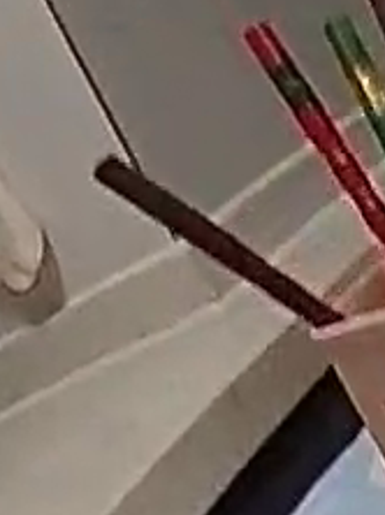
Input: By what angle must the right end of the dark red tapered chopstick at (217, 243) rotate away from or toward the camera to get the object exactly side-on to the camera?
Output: turn it 7° toward the camera
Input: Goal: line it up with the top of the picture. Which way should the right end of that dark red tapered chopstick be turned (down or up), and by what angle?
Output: turn it 34° up
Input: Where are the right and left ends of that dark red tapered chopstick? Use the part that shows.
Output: (336, 325) and (97, 163)
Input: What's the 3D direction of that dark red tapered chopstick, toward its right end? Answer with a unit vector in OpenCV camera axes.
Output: [0.81, 0.57, 0.11]
